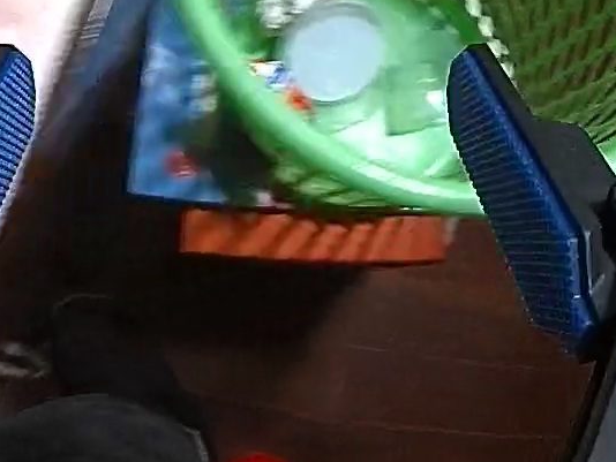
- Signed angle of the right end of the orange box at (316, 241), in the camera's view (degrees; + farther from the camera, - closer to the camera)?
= 9
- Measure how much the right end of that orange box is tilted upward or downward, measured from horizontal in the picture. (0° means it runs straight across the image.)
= 2 deg downward.
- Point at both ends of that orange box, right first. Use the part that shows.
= (454, 241) and (178, 231)
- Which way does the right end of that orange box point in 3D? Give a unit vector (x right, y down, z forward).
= x=0.99, y=0.05, z=0.14
